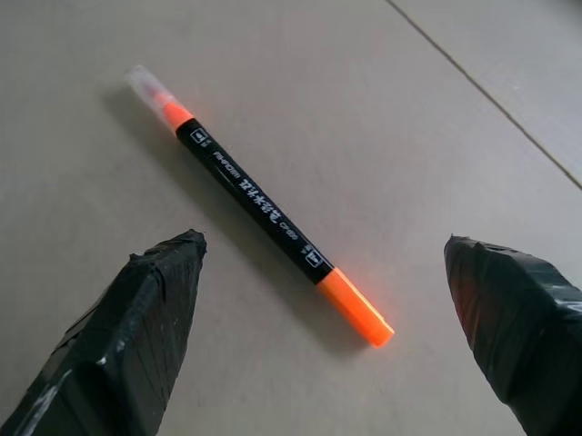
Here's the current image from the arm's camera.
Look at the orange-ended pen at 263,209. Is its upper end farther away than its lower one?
yes

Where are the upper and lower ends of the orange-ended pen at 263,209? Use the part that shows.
132,69 and 386,342

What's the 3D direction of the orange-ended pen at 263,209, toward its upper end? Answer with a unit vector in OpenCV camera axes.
x=-0.68, y=-0.73, z=0.10

